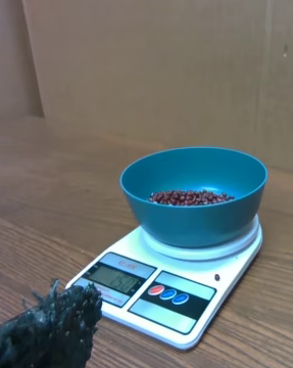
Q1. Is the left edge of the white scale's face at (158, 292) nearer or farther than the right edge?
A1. farther

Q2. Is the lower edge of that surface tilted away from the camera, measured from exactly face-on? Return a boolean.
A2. false

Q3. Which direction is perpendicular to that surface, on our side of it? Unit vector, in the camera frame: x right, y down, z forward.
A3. (-0.17, -0.85, -0.50)

